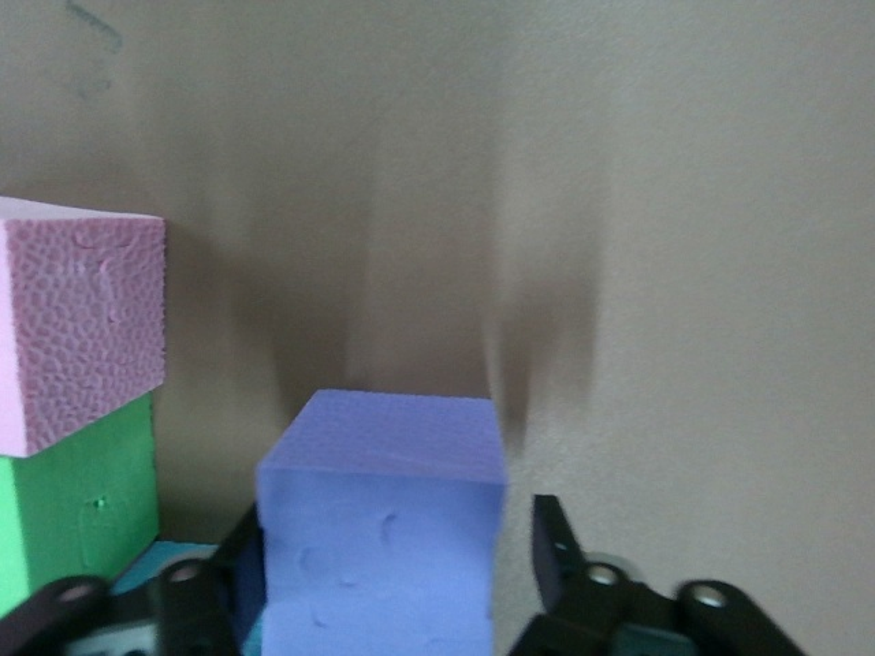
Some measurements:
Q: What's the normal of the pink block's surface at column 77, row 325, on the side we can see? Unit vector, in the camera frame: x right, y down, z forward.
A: (0.99, 0.13, -0.08)
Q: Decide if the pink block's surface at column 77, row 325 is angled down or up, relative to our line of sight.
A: Down.
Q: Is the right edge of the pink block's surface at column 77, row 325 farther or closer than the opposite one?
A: Farther.
